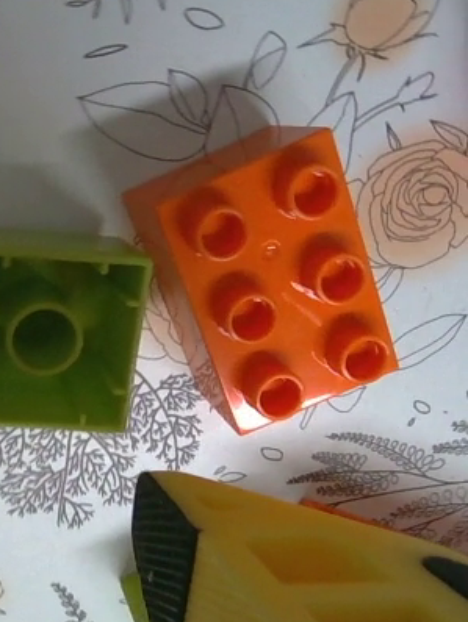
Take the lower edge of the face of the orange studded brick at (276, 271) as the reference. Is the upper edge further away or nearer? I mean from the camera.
Nearer.

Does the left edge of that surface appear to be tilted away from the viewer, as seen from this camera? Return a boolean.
False

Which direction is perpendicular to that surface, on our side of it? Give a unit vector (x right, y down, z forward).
[0.39, 0.30, -0.87]

